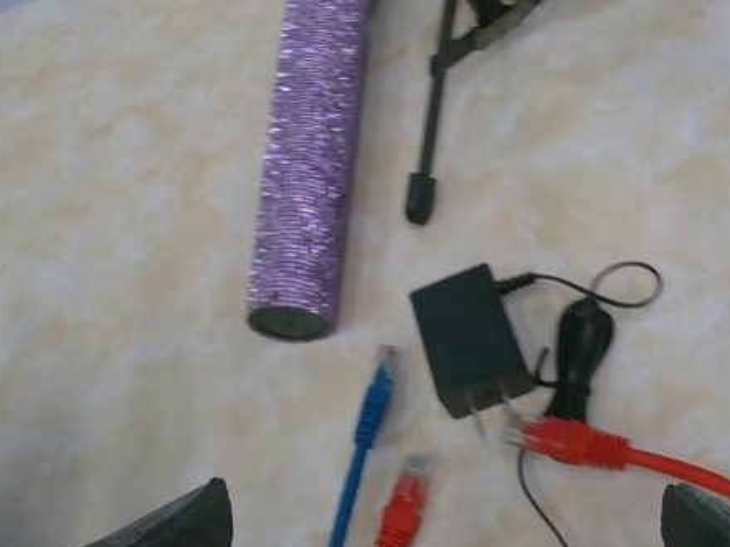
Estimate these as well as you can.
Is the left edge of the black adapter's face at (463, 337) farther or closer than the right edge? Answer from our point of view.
farther

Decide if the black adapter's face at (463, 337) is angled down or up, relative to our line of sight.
up

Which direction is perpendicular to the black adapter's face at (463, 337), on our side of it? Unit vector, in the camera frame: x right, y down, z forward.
[-0.35, -0.51, -0.78]

